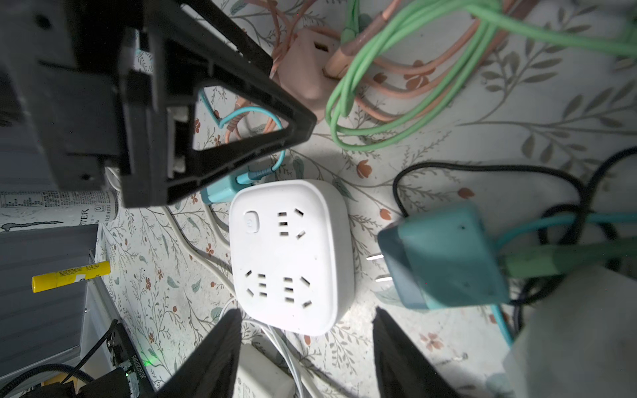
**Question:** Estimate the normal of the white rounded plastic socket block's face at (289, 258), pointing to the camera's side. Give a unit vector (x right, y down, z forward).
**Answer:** [-0.50, 0.04, -0.87]

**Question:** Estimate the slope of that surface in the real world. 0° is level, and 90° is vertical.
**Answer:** 1 degree

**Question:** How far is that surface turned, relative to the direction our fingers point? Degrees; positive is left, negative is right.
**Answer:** 36

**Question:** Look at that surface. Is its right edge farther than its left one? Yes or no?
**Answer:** no

